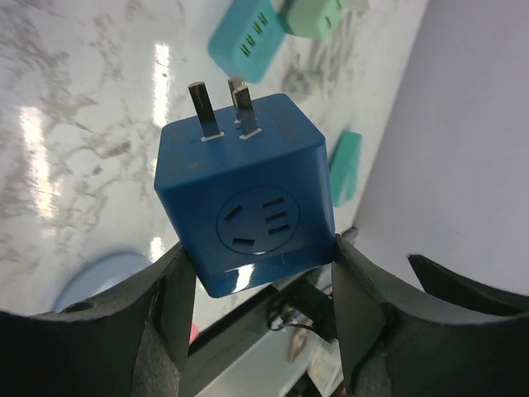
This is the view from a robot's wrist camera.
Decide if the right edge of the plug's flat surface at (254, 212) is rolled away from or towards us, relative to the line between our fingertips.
away
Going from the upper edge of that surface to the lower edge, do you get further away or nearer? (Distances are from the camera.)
further away
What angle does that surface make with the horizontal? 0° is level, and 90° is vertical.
38°
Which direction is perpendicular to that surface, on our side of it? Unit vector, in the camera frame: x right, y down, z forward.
x=0.20, y=0.53, z=-0.83
